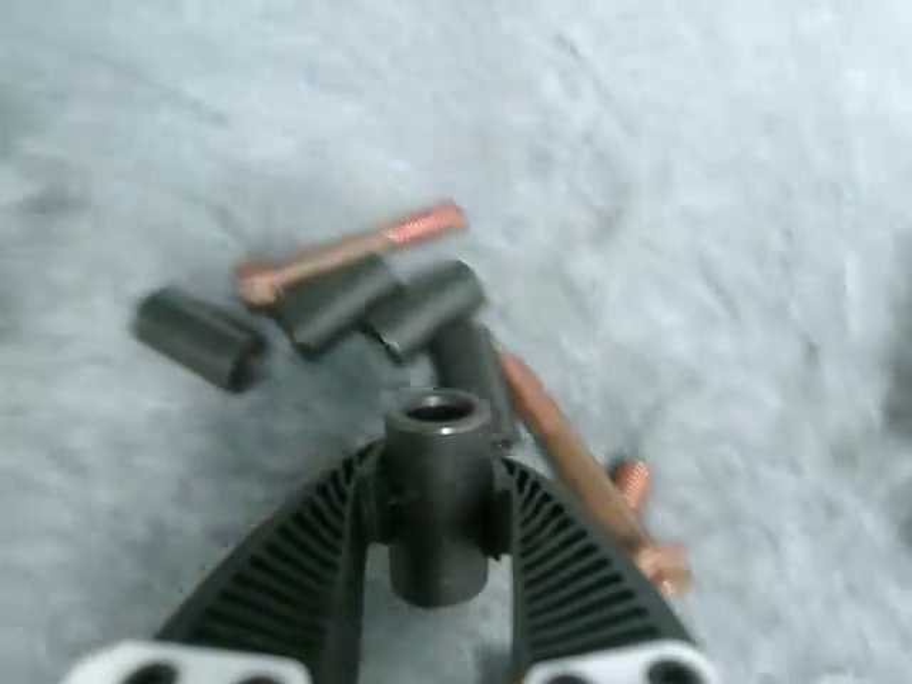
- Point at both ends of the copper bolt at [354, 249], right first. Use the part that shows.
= [463, 210] and [239, 290]
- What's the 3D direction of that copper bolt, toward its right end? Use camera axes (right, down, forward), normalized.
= [0.86, -0.38, 0.34]
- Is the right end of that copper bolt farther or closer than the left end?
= farther
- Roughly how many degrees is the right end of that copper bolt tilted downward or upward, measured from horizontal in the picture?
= 20 degrees up
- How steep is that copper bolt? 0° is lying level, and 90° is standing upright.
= 5 degrees
